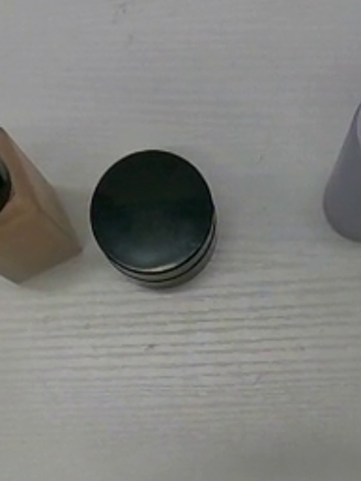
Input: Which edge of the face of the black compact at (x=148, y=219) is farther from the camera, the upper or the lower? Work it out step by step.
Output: Normal (right, down, forward): (-0.08, -0.21, -0.97)
Result: upper
